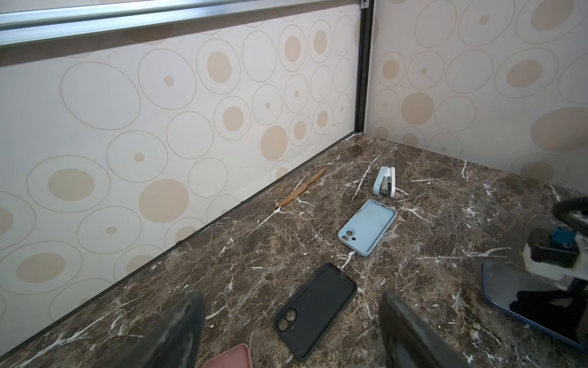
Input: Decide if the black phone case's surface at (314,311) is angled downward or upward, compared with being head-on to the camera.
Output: Up
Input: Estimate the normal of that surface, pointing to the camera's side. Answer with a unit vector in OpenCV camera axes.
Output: (-0.12, -0.80, -0.59)
